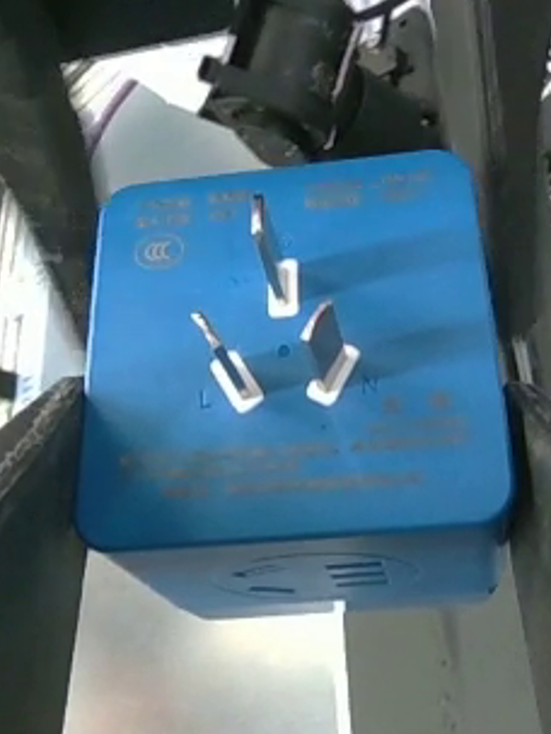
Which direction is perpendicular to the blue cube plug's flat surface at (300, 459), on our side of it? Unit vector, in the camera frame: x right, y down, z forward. x=-0.16, y=-0.41, z=-0.90
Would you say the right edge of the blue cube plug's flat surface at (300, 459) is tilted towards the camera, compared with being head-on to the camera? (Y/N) Y
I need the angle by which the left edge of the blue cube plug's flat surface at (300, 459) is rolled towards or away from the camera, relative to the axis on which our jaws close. away by 7°
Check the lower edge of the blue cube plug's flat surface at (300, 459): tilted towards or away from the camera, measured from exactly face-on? towards
